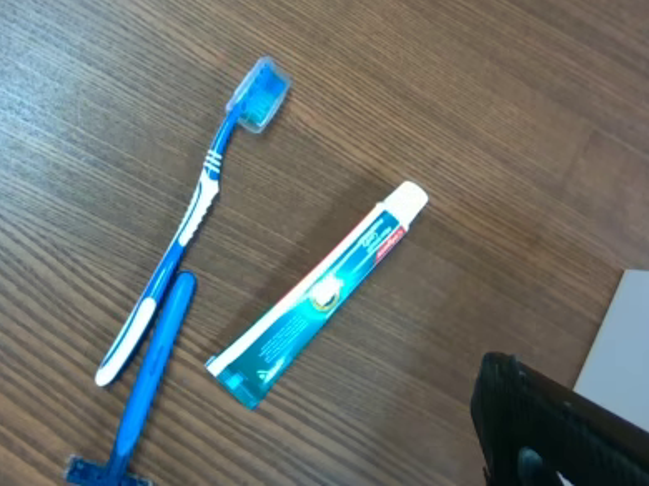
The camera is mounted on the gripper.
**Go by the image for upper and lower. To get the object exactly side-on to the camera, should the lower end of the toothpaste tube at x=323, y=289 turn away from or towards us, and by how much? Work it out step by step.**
Ends: lower x=227, y=390; upper x=419, y=187
Axis, upper to lower (right, down, forward): [-0.68, 0.72, -0.12]
Result: turn it away from us by 4 degrees

